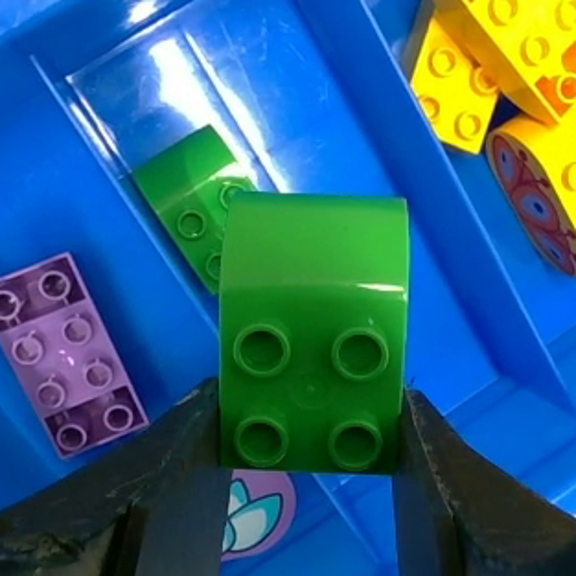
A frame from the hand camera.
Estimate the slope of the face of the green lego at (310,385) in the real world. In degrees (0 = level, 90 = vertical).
14°
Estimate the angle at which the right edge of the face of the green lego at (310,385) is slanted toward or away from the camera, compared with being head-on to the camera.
2° toward the camera
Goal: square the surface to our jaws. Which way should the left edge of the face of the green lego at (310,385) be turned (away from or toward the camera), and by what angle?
Turn it 1° away from the camera
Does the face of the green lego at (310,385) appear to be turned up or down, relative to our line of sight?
Down
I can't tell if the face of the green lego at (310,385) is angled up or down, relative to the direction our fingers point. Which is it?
Up
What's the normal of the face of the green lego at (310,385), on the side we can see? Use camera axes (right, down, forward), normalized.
[-0.06, 0.20, -0.98]
